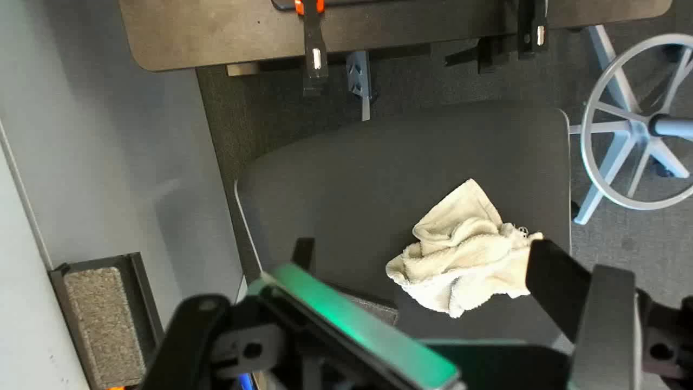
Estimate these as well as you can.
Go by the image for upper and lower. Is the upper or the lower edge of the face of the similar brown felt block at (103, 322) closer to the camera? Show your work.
Normal (right, down, forward): [0.15, 0.21, -0.97]
Result: upper
